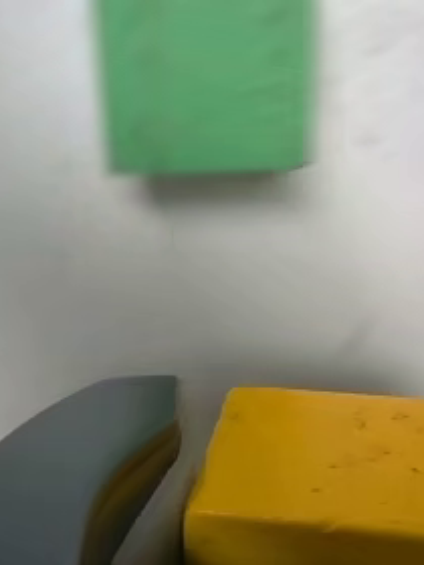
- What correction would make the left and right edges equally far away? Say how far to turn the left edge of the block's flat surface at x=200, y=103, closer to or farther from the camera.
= 0°
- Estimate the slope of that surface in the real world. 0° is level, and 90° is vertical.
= 3°
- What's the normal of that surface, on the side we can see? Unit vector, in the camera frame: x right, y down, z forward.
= [0.01, 0.25, -0.97]
